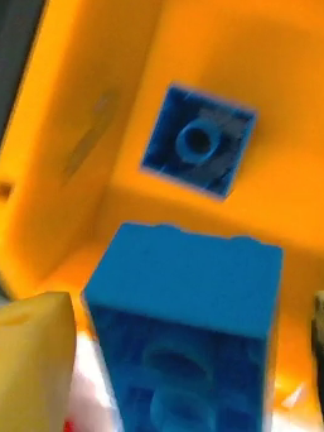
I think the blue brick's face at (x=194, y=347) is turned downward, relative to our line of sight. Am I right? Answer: Yes
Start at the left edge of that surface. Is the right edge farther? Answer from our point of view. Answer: No
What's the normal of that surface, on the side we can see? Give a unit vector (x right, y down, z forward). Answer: (-0.29, 0.68, -0.68)
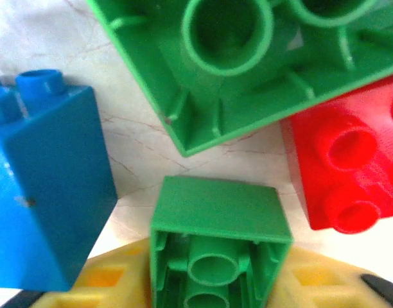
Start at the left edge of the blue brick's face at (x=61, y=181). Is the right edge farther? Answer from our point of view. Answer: Yes
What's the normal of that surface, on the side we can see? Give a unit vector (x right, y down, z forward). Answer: (0.99, 0.02, -0.15)
